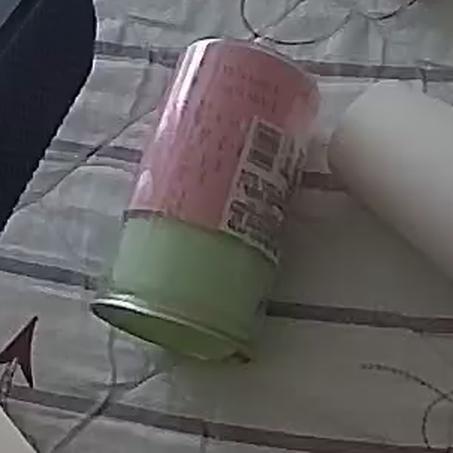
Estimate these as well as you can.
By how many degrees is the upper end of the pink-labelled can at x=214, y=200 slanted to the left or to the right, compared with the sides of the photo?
Right by 16°.
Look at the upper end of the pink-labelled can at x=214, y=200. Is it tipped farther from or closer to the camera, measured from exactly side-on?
Farther.
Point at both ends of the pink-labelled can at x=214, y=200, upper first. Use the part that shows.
x=260, y=47 and x=172, y=351
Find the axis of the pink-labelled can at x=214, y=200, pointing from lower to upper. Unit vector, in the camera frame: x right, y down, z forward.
x=0.27, y=-0.93, z=0.26
